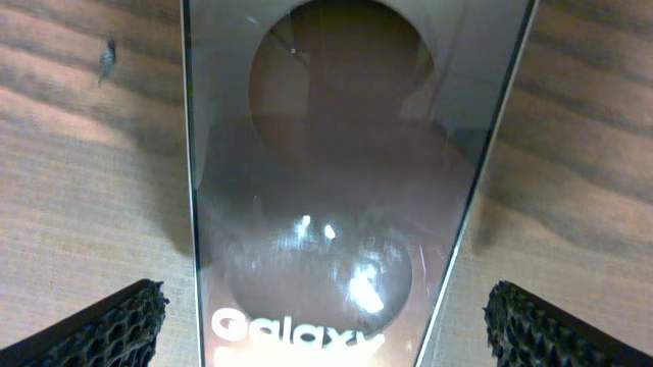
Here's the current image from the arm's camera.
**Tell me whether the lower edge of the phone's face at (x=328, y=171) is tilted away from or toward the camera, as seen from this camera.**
away

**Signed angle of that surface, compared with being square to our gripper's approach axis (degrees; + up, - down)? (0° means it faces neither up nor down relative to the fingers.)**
2

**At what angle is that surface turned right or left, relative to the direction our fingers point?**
1 degree left

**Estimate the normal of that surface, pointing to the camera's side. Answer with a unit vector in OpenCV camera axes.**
(-0.03, 0.40, -0.92)

